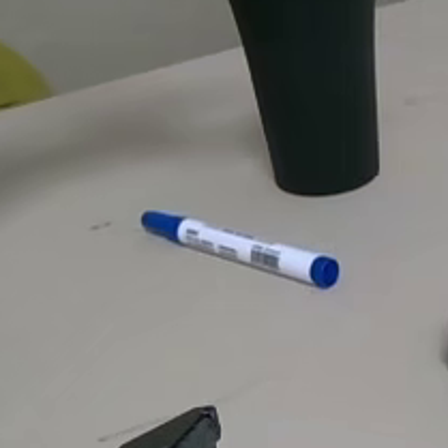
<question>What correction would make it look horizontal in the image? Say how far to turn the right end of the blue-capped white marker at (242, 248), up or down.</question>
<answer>Turn it up by 17 degrees.</answer>
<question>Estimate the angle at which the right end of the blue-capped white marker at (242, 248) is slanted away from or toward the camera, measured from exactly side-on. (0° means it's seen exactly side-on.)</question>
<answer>Toward by 45 degrees.</answer>
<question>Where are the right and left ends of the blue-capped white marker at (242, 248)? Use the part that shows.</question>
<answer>(338, 276) and (141, 218)</answer>
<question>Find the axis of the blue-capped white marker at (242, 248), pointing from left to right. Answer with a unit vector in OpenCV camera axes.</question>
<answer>[0.68, 0.18, -0.71]</answer>
